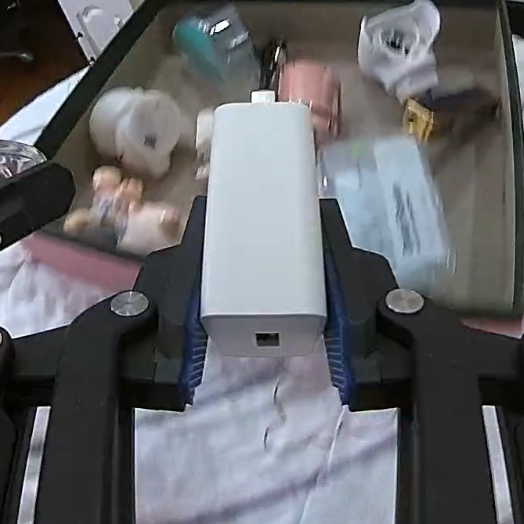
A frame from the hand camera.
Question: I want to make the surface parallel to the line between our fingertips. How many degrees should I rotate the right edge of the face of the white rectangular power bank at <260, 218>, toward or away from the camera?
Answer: turn it 3 degrees away from the camera

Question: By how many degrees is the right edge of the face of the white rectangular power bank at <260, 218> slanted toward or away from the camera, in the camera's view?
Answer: 3 degrees toward the camera

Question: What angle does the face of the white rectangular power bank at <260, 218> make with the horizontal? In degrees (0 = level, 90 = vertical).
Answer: 10 degrees

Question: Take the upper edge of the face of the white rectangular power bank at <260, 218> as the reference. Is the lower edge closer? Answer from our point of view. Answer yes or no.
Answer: yes

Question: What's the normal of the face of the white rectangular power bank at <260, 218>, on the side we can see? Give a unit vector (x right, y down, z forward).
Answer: (-0.04, -0.46, -0.89)

